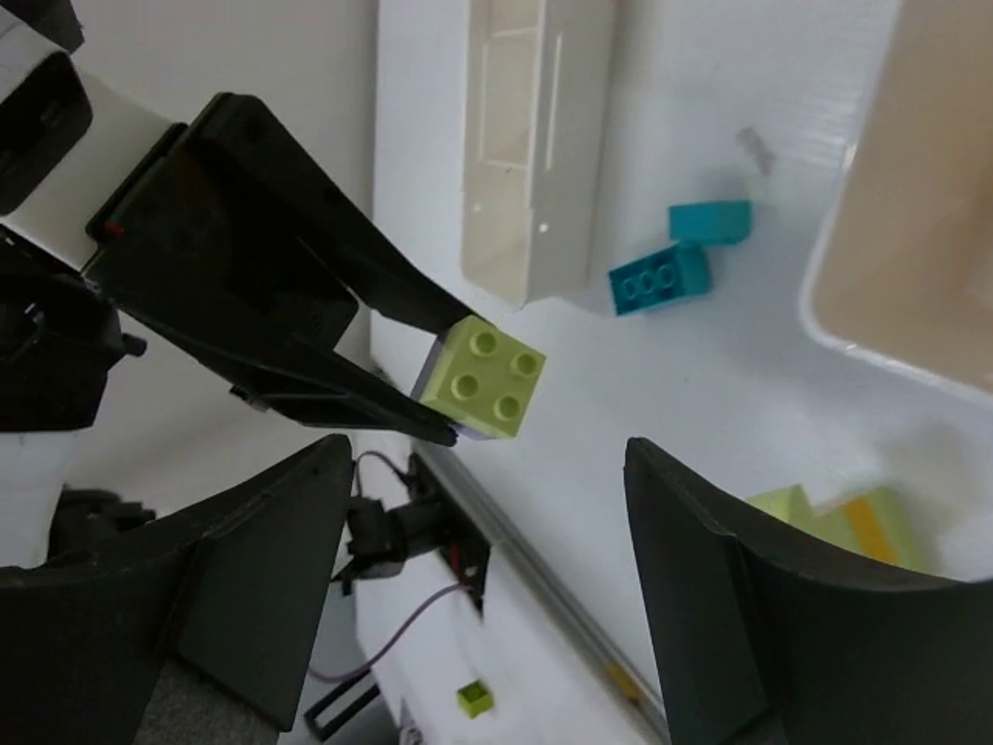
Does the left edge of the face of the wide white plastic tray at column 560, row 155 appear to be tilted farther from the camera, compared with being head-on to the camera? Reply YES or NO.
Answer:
NO
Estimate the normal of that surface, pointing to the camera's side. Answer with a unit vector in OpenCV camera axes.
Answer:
[0.59, 0.35, -0.73]
